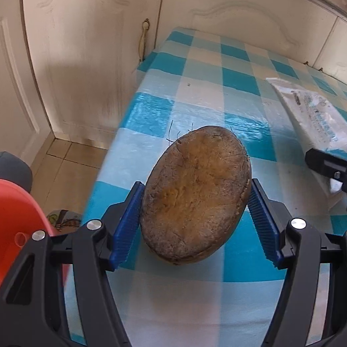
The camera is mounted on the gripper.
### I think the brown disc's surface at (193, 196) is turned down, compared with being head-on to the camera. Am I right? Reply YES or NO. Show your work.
Normal (right, down, forward): (-0.27, -0.53, -0.81)
Result: NO

